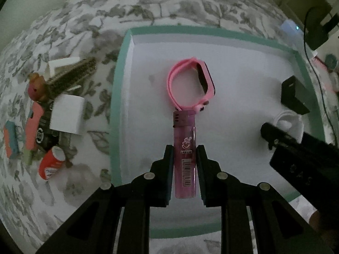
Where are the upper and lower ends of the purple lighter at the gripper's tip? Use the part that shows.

<184, 110> and <185, 198>

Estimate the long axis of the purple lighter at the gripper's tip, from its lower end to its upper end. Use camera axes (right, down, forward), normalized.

[-0.01, -1.00, 0.00]

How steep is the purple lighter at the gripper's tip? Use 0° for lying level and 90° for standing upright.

10 deg

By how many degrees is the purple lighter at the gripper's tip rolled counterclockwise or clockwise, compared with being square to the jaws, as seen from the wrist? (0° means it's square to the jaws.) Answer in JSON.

{"direction": "counterclockwise", "degrees": 1}

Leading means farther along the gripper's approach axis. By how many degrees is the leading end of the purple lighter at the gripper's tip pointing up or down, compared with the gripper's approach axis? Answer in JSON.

{"direction": "up", "degrees": 69}

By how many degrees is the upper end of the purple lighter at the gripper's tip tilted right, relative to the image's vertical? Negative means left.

-1

